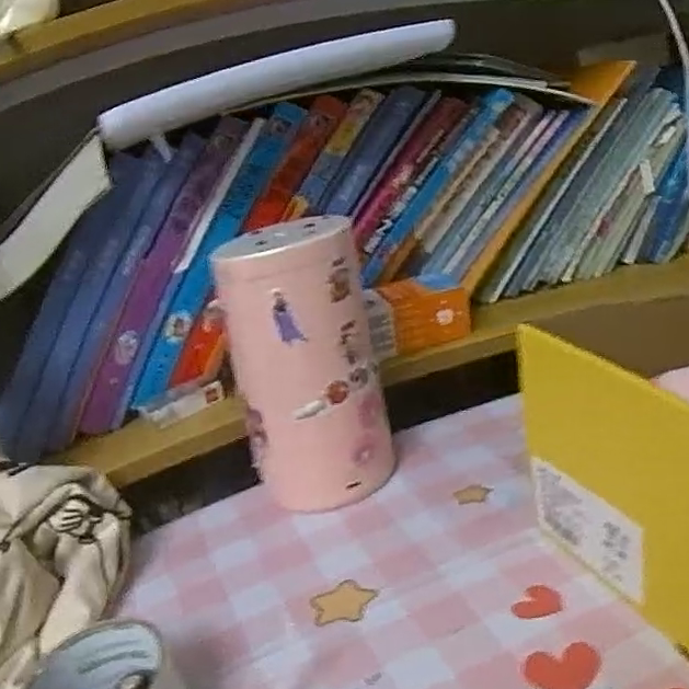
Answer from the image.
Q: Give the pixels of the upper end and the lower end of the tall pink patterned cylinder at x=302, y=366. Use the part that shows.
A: x=278, y=225 and x=332, y=507
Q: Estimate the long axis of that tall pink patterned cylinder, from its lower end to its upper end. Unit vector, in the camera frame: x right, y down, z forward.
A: [-0.18, -0.93, -0.31]
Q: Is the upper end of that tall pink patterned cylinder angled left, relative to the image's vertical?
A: yep
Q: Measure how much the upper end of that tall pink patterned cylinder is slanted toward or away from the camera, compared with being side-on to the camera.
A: toward the camera by 19°
